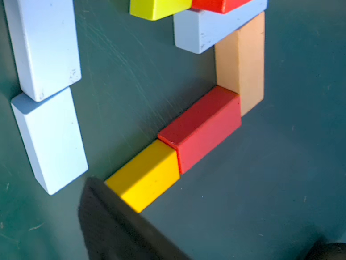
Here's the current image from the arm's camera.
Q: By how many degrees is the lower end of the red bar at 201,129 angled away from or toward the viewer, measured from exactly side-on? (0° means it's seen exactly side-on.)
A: toward the viewer by 25 deg
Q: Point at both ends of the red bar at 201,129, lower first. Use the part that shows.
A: 167,162 and 236,93
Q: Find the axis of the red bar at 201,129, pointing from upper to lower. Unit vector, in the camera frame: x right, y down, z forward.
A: x=-0.62, y=0.68, z=-0.38
